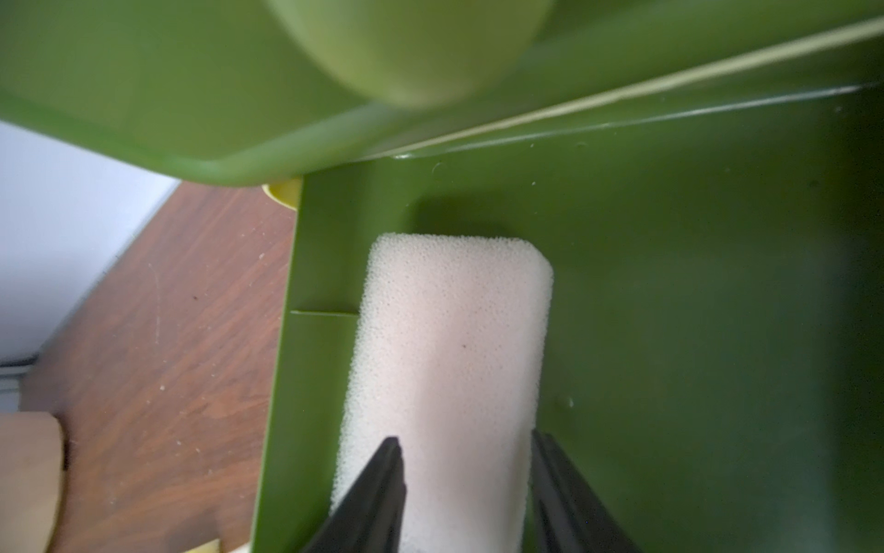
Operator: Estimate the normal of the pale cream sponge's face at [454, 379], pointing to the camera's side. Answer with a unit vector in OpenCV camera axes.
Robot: [-0.46, -0.19, -0.87]
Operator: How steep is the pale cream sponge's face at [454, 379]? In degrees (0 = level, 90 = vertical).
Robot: 3 degrees
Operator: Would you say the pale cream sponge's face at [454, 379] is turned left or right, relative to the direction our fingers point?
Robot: left
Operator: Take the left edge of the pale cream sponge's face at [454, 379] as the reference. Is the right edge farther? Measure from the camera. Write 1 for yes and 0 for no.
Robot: 0
